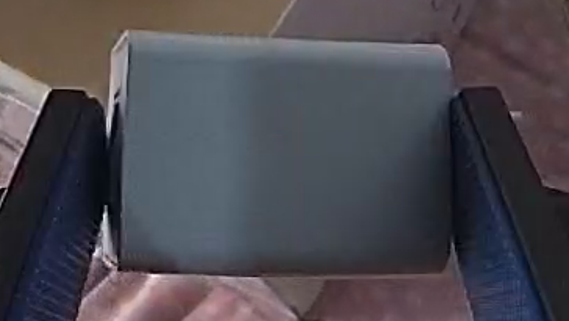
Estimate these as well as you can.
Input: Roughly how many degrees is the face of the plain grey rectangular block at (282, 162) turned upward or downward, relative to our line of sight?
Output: 0°
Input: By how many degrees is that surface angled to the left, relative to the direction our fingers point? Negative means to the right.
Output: -5
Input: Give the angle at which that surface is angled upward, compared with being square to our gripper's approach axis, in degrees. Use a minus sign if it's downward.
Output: 33
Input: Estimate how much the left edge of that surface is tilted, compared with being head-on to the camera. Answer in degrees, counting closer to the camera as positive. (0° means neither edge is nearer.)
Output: 5
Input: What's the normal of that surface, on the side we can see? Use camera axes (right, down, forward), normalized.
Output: [0.09, 0.00, -1.00]
